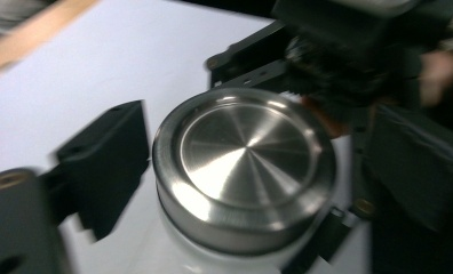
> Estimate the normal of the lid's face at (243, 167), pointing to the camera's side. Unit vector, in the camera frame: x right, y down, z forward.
[0.05, -0.53, -0.84]
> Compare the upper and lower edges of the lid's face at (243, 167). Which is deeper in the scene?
The upper edge
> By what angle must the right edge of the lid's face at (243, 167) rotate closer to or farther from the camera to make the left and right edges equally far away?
Turn it closer to the camera by 7 deg
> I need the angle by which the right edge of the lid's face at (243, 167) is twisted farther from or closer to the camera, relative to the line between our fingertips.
Farther from the camera by 6 deg
